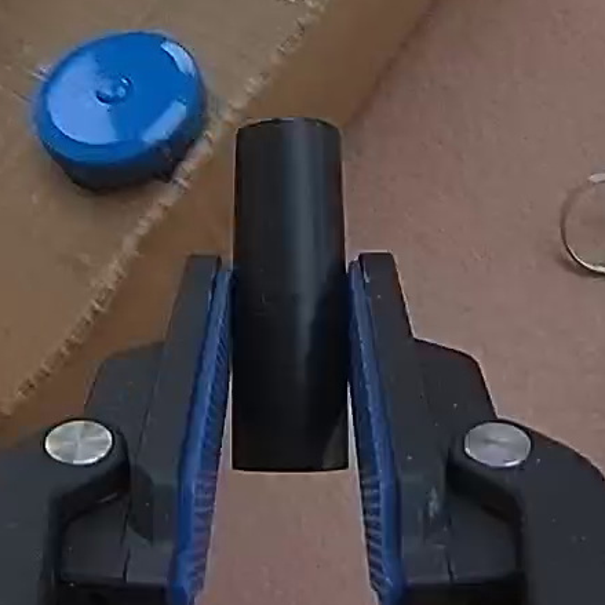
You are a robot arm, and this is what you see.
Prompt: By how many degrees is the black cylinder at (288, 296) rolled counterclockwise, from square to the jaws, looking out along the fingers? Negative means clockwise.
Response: 4

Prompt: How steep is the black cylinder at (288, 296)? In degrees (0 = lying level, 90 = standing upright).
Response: 11°

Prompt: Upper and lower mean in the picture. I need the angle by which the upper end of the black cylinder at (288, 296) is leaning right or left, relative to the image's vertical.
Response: 3° left

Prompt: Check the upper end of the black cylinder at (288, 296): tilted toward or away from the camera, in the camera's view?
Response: Away

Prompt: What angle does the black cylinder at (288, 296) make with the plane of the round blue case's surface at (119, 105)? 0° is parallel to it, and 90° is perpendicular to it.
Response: 15°

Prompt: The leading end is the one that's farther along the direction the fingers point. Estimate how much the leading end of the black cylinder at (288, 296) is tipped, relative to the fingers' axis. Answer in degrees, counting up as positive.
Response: 51

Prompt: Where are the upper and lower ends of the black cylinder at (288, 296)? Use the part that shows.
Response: (278, 118) and (298, 474)

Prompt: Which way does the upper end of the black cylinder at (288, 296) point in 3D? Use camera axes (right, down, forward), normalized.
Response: x=-0.06, y=-0.99, z=0.15

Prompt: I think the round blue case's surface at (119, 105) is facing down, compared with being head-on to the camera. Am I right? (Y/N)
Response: N

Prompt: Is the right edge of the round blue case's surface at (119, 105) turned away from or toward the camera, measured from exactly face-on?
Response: Toward

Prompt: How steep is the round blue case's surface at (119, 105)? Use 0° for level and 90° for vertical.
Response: 5°

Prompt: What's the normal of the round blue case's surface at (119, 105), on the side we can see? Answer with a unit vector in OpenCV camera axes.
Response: x=-0.16, y=-0.38, z=-0.91

